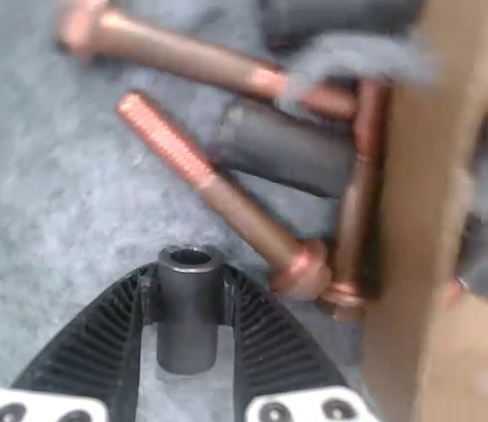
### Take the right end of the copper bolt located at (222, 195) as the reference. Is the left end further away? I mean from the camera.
No

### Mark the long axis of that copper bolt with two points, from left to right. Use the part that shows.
(122, 97) and (321, 292)

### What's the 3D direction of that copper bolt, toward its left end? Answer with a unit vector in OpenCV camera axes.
[-0.69, -0.68, -0.26]

